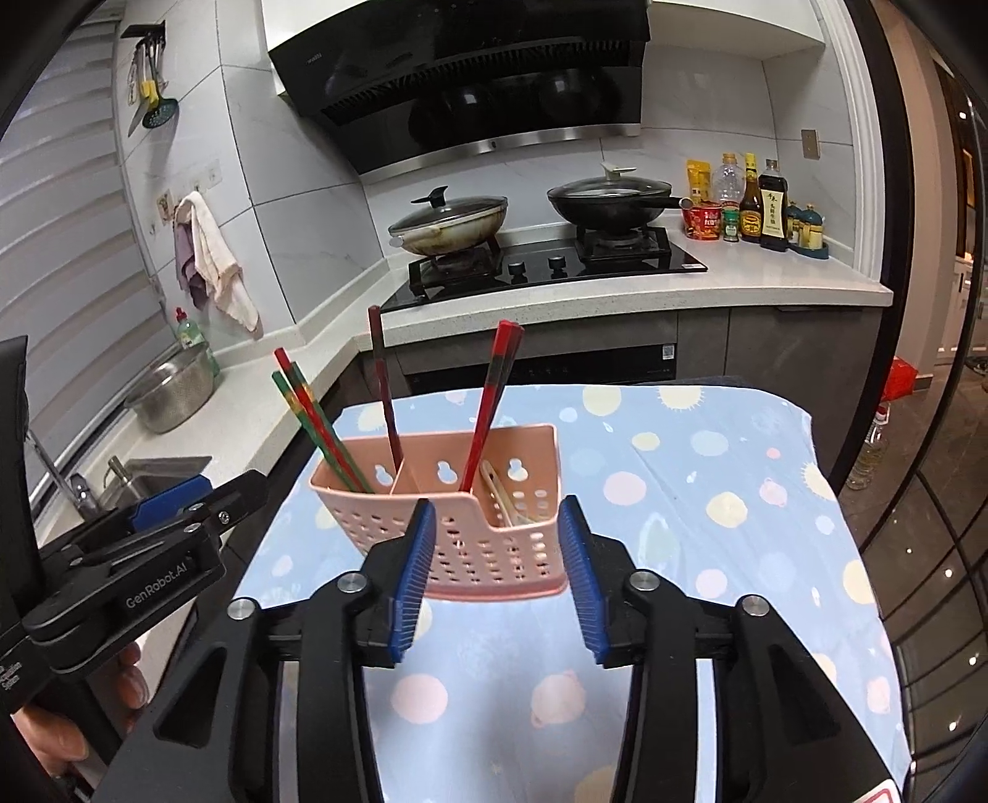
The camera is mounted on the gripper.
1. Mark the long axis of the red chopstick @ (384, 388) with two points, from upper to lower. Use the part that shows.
(372, 305) and (400, 471)
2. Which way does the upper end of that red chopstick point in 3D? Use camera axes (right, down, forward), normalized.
x=-0.04, y=-0.90, z=-0.43
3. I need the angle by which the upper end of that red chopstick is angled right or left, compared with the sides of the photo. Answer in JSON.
{"direction": "left", "degrees": 9}
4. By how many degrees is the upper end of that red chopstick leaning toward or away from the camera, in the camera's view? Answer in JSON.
{"direction": "toward", "degrees": 23}
